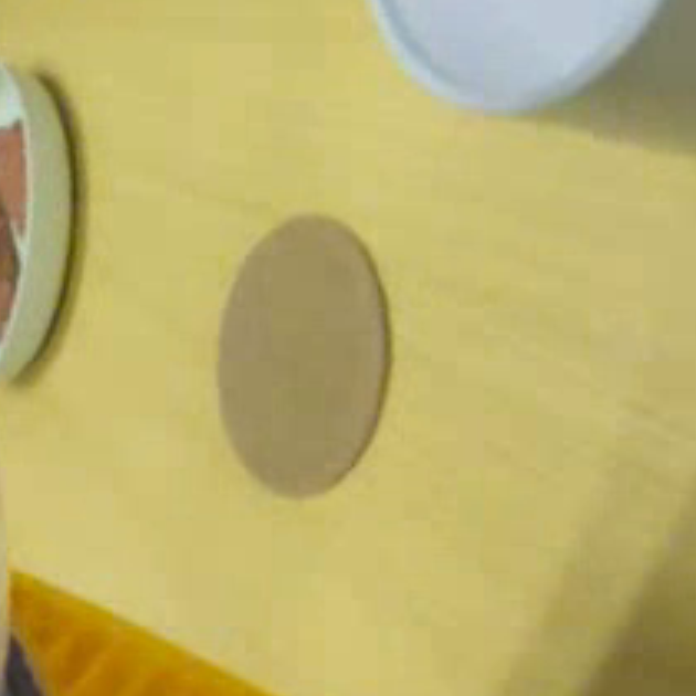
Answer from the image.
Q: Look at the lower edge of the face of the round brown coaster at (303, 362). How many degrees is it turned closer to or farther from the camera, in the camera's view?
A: 2 degrees closer to the camera.
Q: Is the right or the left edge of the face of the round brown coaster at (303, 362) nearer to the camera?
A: The right edge.
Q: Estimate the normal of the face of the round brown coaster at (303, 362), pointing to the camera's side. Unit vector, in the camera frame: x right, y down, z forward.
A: [-0.83, -0.02, -0.56]
